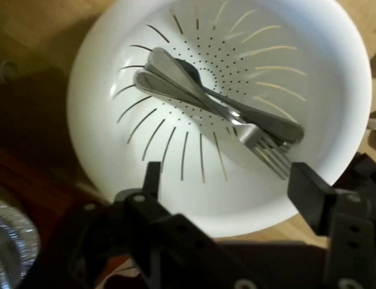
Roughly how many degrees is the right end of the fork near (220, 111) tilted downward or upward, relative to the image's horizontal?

Down by 38 degrees

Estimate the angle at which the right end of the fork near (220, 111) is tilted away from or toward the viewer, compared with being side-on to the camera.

Away by 2 degrees

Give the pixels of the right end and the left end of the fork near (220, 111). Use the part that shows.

(294, 170) and (149, 55)

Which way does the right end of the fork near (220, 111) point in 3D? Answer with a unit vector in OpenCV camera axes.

x=0.78, y=0.62, z=0.02

